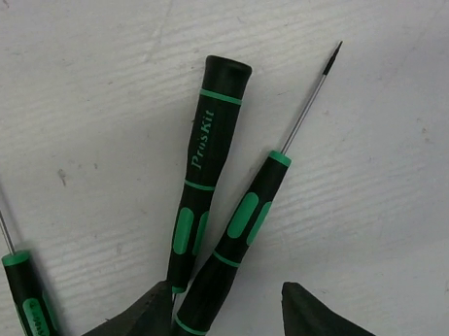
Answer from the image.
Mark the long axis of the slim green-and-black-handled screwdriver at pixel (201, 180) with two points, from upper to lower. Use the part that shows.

(229, 59) and (175, 293)

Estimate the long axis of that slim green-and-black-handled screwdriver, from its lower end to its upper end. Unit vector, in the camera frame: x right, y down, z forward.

(0.24, -0.95, -0.19)

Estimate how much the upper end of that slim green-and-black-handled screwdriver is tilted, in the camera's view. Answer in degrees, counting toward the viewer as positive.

15

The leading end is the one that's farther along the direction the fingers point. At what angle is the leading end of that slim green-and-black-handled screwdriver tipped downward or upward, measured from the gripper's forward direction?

upward by 63 degrees

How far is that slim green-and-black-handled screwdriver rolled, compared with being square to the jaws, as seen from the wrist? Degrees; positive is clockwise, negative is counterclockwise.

16

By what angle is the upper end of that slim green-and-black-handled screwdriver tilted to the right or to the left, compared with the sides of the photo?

to the right by 13 degrees

